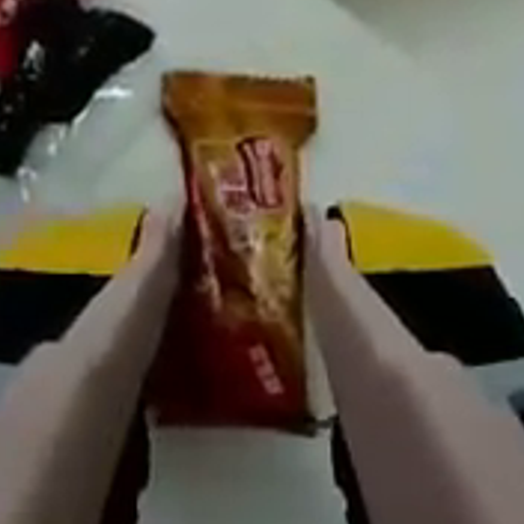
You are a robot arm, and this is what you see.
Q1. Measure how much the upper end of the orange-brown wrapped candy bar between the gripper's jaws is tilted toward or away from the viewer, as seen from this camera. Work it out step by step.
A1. Ends: upper (245, 72); lower (235, 429)
Axis, lower to upper (right, down, forward): (0.01, -0.99, 0.14)
Result: 9° away from the viewer

